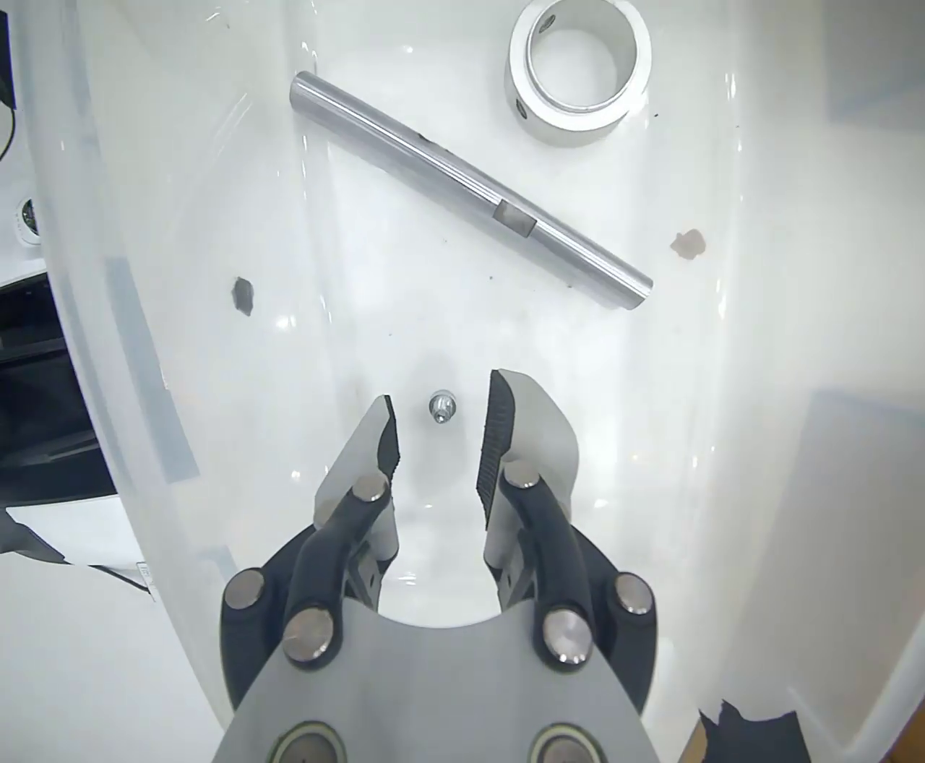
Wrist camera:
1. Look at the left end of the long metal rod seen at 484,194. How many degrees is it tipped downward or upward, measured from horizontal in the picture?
30 degrees up
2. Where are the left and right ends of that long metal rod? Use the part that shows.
291,87 and 648,295
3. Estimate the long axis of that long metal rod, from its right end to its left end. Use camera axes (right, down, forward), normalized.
[-0.87, -0.48, -0.12]
